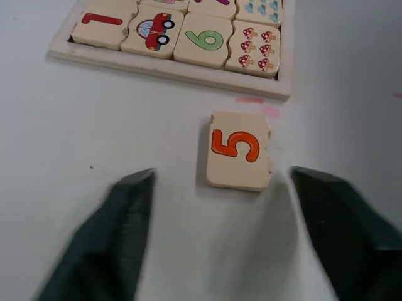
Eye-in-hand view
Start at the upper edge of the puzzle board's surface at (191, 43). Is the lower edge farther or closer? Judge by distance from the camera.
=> Closer.
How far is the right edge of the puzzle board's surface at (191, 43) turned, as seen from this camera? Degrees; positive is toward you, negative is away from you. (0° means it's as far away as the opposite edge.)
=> -5
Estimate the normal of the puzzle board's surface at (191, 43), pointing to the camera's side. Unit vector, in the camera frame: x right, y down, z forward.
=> x=0.09, y=-0.38, z=-0.92
